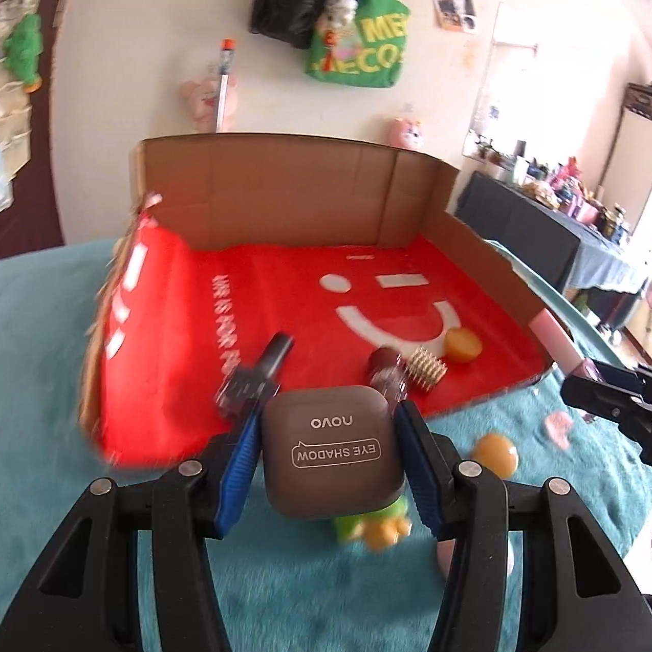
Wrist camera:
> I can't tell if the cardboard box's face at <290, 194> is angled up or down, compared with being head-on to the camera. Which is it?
Down.
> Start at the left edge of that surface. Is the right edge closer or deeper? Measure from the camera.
Deeper.
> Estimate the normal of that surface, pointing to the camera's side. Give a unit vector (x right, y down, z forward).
[0.31, 0.66, -0.68]
